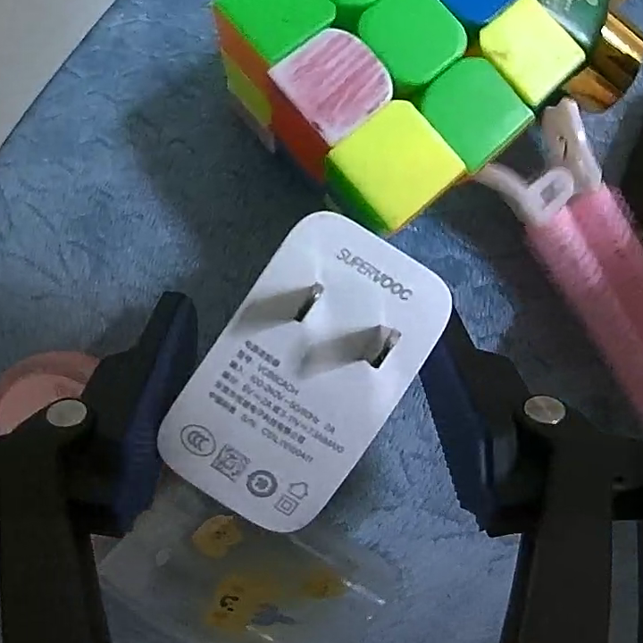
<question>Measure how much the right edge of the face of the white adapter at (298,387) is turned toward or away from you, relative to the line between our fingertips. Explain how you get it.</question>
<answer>Normal (right, down, forward): x=0.04, y=0.03, z=-1.00
Line between the fingertips: x=1.00, y=0.00, z=0.05
Result: Toward by 1 deg.</answer>
